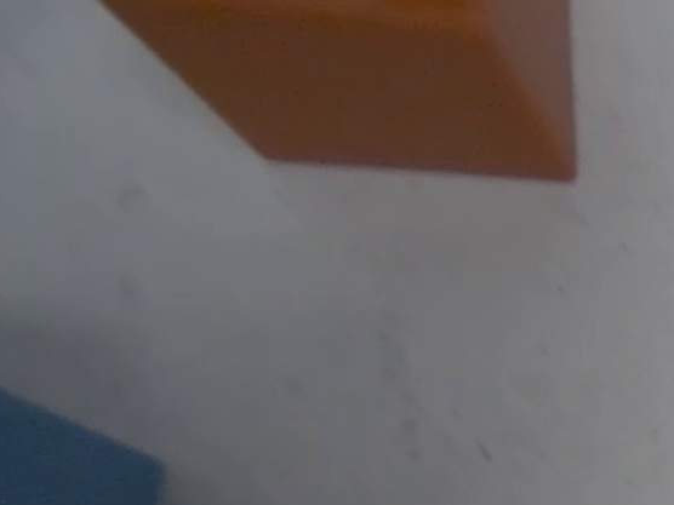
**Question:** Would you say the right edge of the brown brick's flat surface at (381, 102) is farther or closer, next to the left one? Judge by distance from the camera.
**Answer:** closer

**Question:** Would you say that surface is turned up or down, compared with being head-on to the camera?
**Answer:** down

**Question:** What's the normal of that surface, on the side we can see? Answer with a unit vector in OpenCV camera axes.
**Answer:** x=-0.21, y=0.77, z=-0.60

